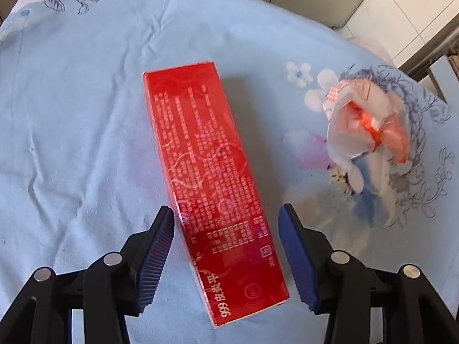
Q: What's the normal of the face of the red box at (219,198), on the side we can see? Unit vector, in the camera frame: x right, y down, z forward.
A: x=0.19, y=-0.20, z=-0.96
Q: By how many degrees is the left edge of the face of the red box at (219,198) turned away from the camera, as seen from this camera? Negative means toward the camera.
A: -9
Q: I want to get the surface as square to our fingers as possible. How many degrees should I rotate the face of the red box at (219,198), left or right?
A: Turn it left by 12 degrees
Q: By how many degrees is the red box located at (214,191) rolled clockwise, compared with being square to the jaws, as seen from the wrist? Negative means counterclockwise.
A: -19
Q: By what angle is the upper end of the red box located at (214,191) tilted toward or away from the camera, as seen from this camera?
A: Away from the camera by 7 degrees
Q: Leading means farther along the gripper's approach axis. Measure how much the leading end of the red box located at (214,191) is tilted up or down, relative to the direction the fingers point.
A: Up by 60 degrees
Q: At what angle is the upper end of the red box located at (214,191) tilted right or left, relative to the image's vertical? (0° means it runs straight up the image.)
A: Left by 16 degrees
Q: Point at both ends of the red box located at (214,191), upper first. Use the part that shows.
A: (180,63) and (252,316)
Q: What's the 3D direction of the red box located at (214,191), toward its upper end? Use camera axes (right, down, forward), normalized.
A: x=-0.28, y=-0.95, z=0.15
